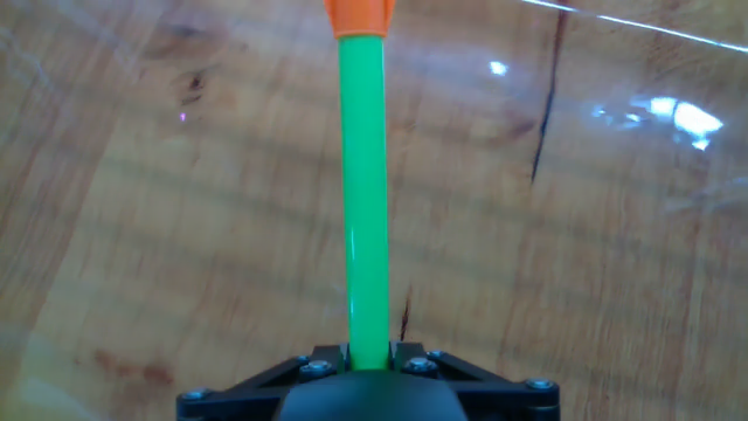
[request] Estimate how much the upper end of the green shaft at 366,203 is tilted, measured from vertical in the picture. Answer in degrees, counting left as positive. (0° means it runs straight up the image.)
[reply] 2
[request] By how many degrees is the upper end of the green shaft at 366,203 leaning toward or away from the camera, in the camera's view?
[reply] 4 deg toward the camera.
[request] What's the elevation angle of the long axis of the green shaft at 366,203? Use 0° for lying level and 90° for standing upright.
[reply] 17 deg.
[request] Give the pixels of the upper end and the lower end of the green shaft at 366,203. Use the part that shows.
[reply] 361,36 and 370,369
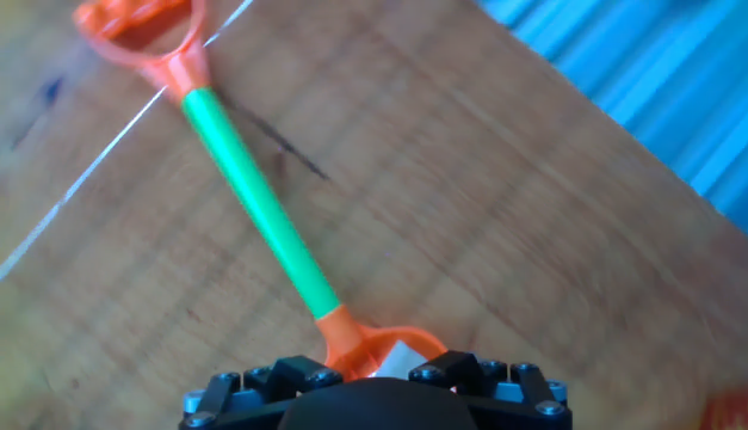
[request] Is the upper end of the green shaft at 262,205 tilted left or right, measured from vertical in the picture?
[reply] Left.
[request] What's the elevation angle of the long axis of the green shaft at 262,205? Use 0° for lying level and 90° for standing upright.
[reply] 1 deg.
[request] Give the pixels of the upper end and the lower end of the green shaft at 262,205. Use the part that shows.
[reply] 191,91 and 329,312
